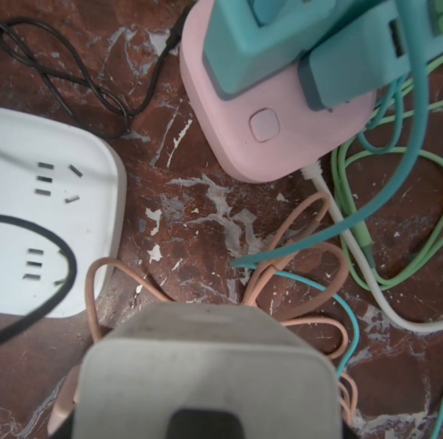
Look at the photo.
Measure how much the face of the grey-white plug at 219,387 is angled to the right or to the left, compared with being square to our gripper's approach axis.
to the right by 1 deg
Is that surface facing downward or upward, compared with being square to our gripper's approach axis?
upward
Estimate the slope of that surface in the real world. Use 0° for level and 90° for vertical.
14 deg
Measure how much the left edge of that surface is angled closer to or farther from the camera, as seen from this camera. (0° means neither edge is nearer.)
closer to the camera by 6 deg
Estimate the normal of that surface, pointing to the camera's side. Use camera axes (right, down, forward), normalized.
(0.11, -0.09, -0.99)
